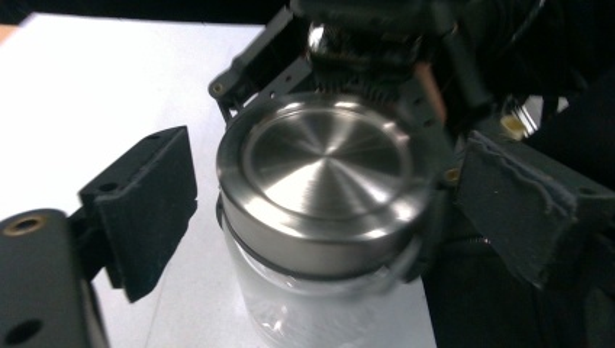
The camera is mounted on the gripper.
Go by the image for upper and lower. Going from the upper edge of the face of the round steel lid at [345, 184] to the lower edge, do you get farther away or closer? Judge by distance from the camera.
Closer.
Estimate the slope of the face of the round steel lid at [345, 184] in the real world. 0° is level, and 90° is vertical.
0 degrees.
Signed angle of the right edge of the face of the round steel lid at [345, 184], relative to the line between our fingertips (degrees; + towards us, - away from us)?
-2
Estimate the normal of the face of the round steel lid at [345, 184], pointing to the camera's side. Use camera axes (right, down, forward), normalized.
x=0.04, y=-0.62, z=-0.79
